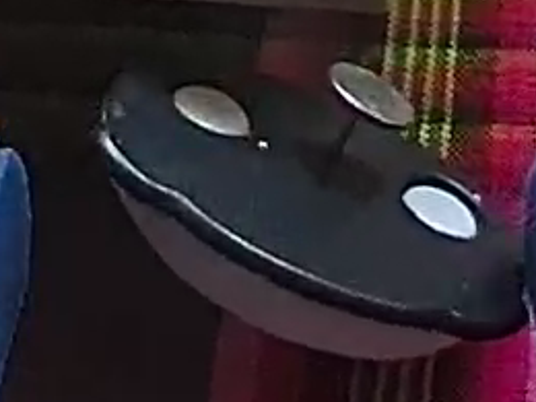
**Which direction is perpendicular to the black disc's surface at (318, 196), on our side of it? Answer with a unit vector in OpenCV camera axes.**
[0.32, -0.68, -0.66]

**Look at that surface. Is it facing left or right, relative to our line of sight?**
Right.

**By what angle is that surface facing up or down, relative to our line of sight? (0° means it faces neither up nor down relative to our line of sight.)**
47 degrees up.

